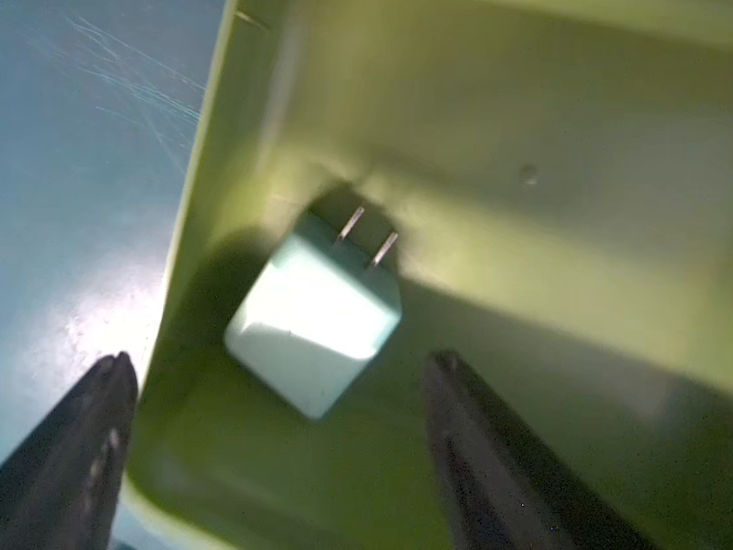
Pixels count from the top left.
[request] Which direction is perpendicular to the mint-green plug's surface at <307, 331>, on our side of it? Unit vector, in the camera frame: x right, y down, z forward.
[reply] [0.05, 0.34, -0.94]
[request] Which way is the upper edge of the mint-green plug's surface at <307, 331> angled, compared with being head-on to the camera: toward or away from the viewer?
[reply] Toward.
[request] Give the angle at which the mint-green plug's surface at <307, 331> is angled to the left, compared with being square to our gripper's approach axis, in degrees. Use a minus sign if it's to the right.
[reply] 10
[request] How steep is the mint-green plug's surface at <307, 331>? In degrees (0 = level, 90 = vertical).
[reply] 6°.
